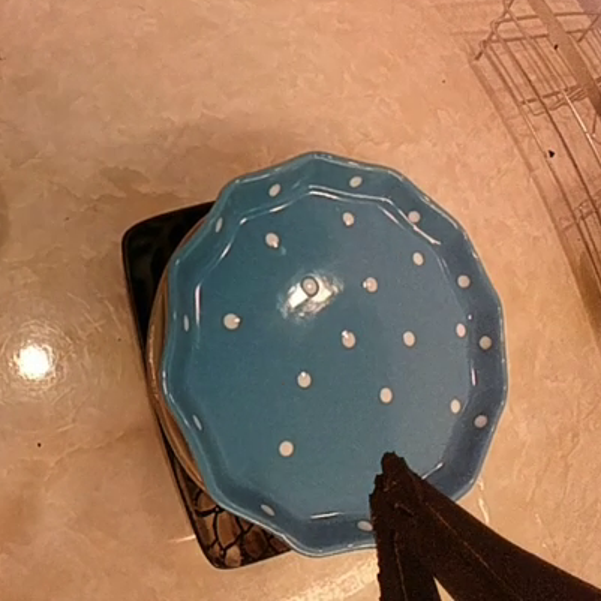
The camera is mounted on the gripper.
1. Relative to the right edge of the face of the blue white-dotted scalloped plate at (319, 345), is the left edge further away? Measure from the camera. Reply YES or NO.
NO
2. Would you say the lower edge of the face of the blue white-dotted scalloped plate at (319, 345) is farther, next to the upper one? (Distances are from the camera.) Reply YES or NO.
NO
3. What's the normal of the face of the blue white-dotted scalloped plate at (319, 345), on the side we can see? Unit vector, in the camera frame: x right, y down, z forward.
[0.44, -0.23, -0.87]
